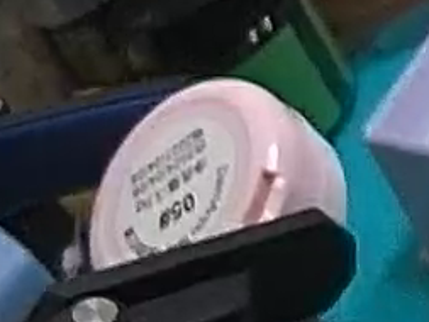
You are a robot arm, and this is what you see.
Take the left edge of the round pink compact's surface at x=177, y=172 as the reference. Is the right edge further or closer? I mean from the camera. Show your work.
Normal (right, down, forward): x=-0.62, y=-0.47, z=-0.63
Result: Closer.
